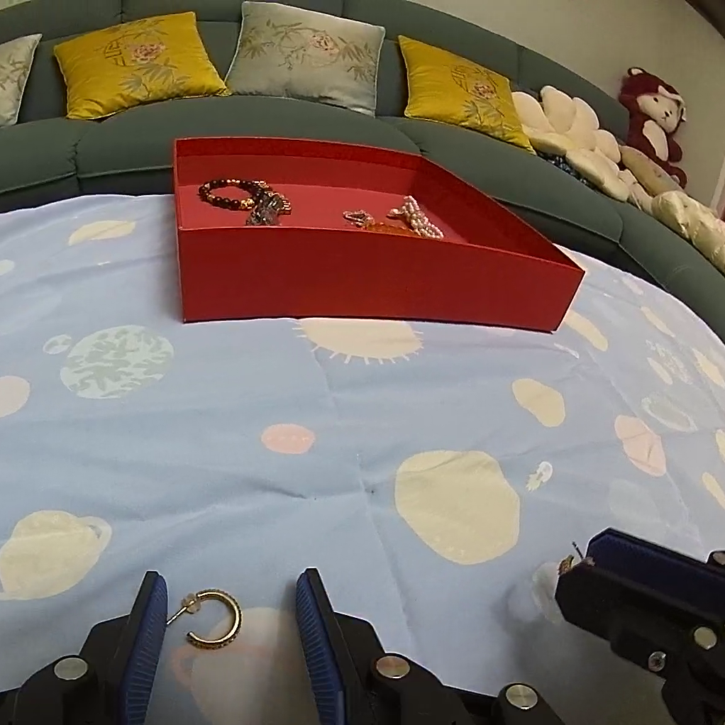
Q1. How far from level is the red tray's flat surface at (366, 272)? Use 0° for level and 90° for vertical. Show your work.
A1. Normal (right, down, forward): x=0.30, y=0.66, z=-0.69
Up: x=0.23, y=-0.76, z=-0.61
Result: 90°

